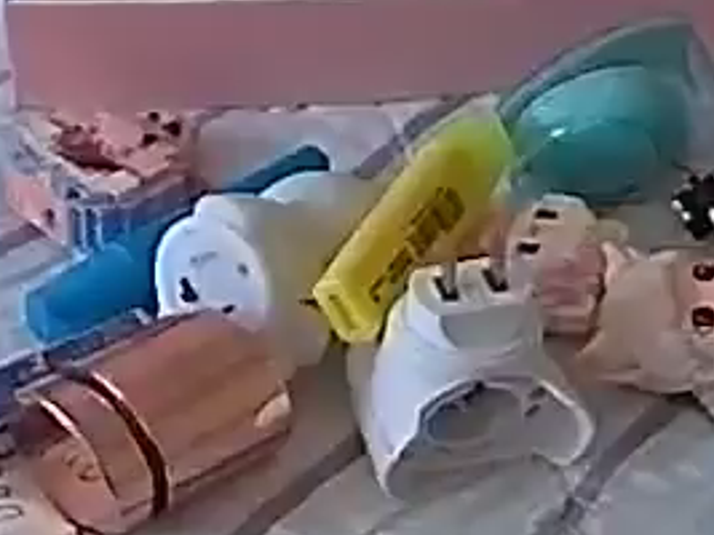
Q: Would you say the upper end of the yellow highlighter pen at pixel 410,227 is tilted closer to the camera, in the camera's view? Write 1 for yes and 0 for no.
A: 0
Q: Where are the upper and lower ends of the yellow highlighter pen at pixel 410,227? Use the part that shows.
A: 503,123 and 315,327
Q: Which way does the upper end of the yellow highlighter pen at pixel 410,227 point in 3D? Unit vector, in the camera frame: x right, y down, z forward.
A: (0.45, -0.51, 0.73)
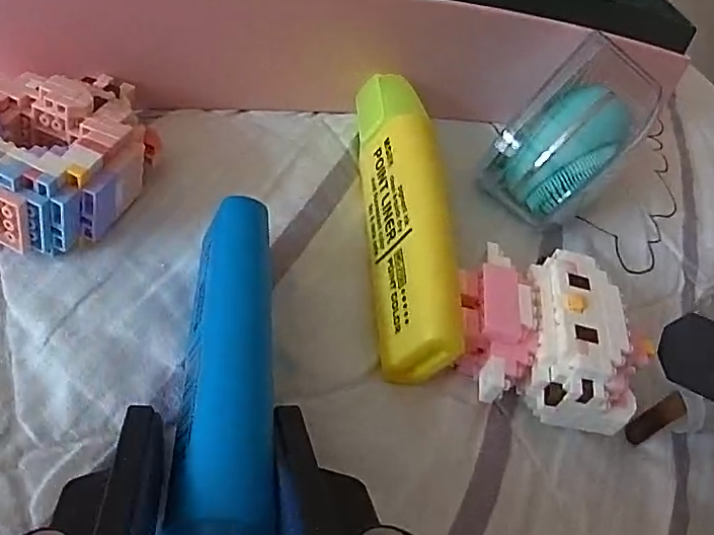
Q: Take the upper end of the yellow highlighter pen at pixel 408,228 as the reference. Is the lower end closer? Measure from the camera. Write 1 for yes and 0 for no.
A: 1
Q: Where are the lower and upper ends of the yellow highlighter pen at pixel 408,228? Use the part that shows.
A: 426,384 and 381,73
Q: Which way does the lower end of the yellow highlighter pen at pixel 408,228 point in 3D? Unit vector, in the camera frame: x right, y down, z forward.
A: (0.05, 0.80, -0.60)
